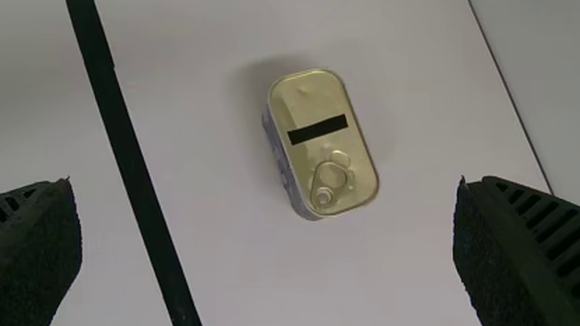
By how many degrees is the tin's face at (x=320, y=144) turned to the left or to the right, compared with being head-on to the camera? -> 13° to the right
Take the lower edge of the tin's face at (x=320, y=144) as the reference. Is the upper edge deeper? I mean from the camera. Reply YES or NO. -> YES
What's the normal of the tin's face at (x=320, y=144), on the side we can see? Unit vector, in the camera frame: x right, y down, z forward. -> x=0.17, y=-0.19, z=-0.97
